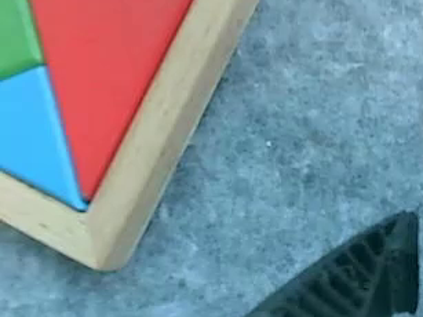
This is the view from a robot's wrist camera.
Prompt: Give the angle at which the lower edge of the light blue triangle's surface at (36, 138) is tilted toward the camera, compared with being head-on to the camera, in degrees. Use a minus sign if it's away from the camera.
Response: 6

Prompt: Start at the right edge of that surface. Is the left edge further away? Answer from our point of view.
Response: yes

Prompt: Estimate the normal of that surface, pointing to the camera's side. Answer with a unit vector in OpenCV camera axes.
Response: (-0.43, -0.06, -0.90)

